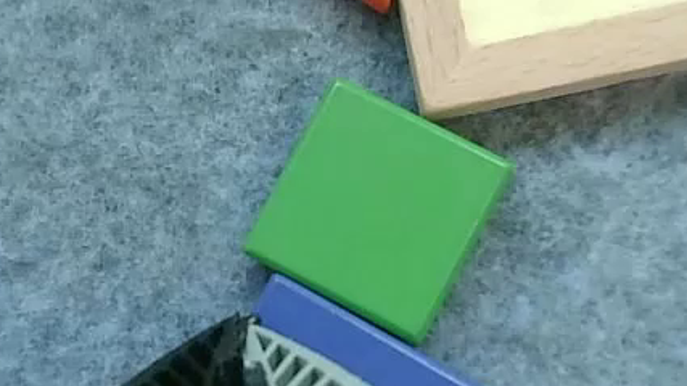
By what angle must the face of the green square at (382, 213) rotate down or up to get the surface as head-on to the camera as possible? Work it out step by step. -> Normal (right, down, forward): [-0.04, -0.14, -0.99]
Result: turn it 6° down
